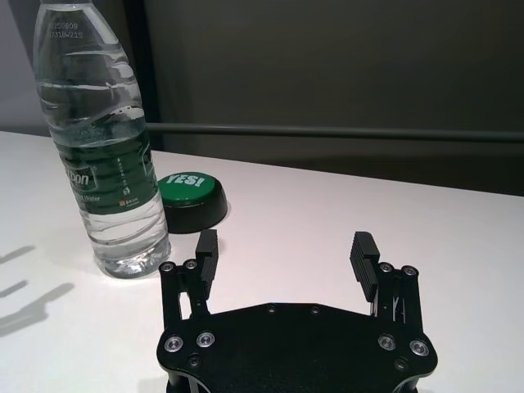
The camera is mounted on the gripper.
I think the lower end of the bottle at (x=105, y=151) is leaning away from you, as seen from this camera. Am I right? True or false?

true

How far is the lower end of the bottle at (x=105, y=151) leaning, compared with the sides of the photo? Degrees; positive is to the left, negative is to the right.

-15

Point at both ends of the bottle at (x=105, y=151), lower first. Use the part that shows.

(x=139, y=276) and (x=65, y=0)

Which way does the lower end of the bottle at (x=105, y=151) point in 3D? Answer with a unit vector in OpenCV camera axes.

x=0.02, y=0.88, z=0.47

